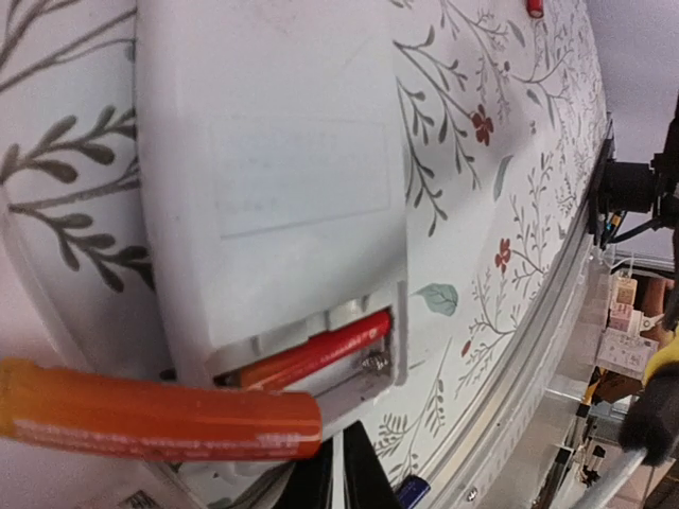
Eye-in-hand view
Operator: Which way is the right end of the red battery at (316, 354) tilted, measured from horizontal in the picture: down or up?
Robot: up
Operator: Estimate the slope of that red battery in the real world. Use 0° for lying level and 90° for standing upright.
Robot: 1 degree
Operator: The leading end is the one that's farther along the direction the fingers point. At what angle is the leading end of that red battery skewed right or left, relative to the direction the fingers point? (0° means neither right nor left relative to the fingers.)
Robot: right by 50 degrees
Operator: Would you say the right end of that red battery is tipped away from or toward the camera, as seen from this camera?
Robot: away from the camera
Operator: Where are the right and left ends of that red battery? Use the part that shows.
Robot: (394, 318) and (237, 388)
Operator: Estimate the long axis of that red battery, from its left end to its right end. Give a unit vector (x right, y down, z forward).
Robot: [0.76, -0.21, 0.61]
